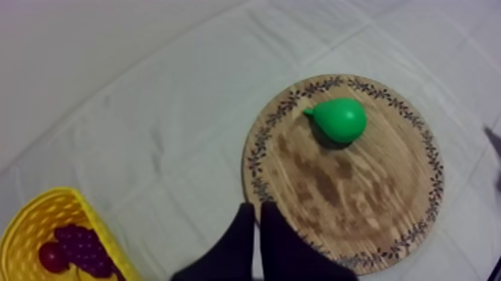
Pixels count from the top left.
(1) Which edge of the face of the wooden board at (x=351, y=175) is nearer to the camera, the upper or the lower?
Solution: lower
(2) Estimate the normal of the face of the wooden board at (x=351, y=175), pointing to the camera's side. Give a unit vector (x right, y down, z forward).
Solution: [-0.09, -0.39, -0.92]
